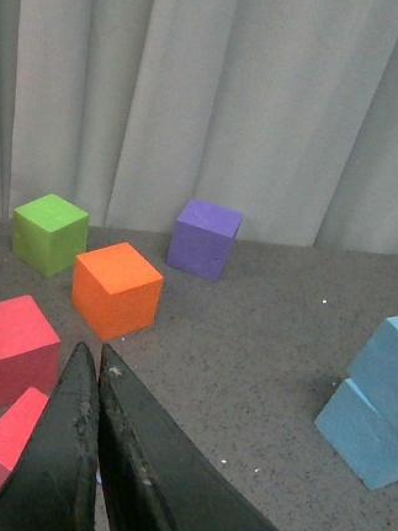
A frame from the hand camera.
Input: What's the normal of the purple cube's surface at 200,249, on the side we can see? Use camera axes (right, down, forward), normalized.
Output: x=-0.30, y=0.50, z=-0.82
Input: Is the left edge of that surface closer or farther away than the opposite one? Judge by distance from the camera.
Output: farther away
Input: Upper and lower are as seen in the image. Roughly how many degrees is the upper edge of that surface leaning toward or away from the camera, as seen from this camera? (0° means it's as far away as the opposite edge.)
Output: toward by 30°
